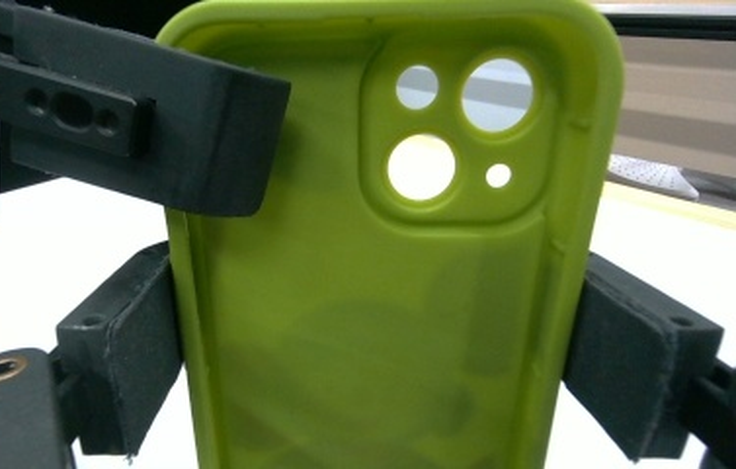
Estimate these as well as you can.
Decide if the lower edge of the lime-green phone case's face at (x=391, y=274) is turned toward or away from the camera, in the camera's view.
away

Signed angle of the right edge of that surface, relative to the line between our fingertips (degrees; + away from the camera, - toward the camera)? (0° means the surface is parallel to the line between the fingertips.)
-2

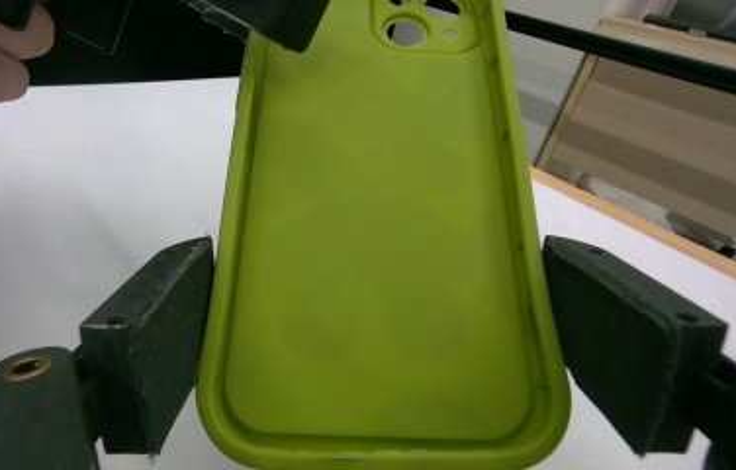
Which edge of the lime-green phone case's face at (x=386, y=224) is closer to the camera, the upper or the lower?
lower

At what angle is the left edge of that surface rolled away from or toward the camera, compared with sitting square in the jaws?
0 degrees

